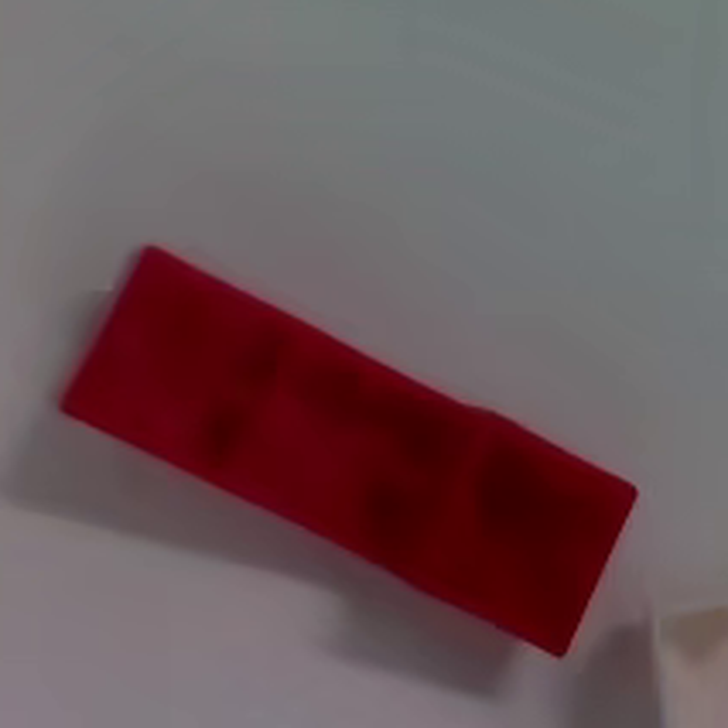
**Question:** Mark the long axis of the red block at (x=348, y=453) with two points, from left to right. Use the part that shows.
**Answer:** (x=97, y=322) and (x=599, y=585)

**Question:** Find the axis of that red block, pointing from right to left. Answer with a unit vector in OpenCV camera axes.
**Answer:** (-0.88, -0.46, 0.06)

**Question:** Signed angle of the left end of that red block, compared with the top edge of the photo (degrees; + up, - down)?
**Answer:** 28

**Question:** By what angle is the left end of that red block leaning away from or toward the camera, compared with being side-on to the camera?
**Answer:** 3° away from the camera

